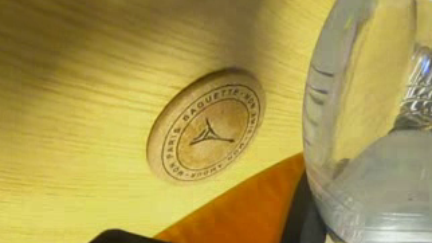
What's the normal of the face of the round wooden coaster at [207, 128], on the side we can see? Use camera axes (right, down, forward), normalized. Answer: x=0.68, y=0.50, z=-0.54
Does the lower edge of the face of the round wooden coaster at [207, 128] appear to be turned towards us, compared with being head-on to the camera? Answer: no
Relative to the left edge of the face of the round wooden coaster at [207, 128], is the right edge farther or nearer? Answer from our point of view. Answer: farther
